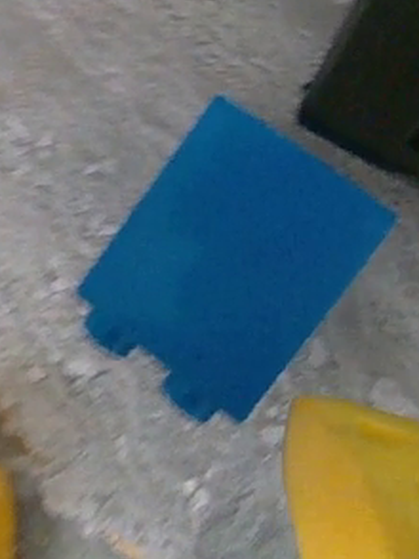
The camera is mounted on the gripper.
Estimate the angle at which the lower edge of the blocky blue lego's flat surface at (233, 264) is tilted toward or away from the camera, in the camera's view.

5 degrees away.

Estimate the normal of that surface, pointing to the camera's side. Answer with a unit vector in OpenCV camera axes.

x=-0.06, y=0.11, z=-0.99

